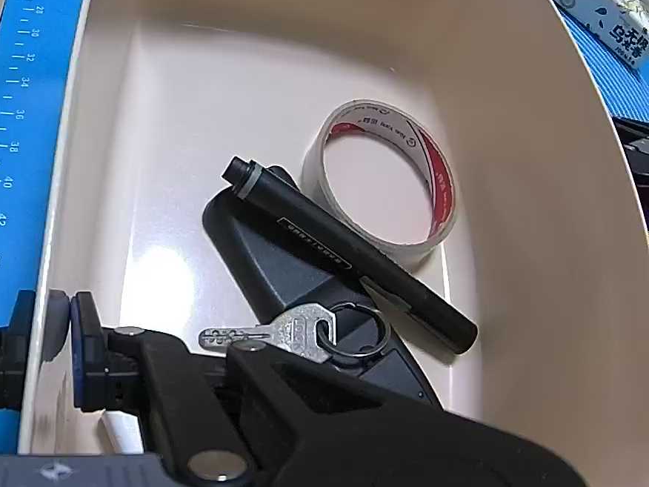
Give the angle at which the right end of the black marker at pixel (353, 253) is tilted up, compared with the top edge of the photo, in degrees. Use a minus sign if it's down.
-36

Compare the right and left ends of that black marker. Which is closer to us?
Left.

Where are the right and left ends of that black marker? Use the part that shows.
(473, 343) and (227, 167)

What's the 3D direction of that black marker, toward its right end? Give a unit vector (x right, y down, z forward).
x=0.81, y=0.55, z=0.20

